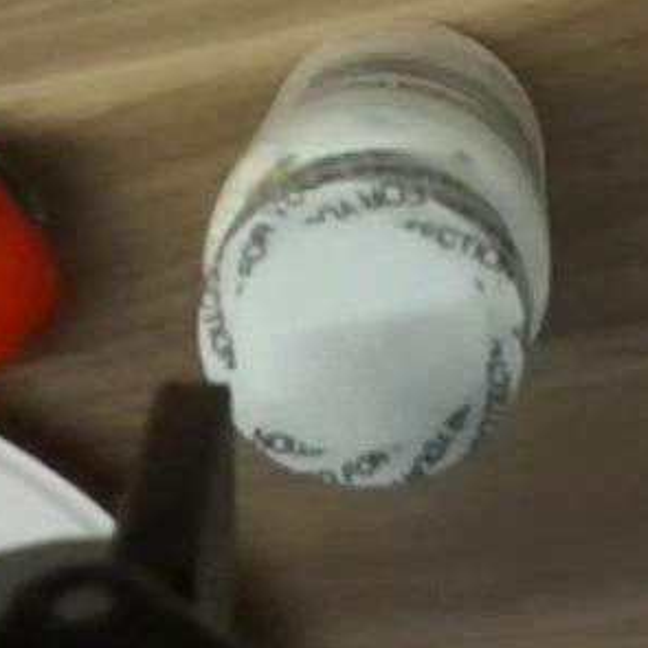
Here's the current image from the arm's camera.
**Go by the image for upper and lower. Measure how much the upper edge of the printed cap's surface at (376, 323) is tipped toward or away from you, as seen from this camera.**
21° toward.

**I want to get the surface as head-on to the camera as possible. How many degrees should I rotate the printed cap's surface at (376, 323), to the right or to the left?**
Turn it 5° right.

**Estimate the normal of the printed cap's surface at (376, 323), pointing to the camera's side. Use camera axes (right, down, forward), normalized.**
[-0.11, 0.36, -0.92]

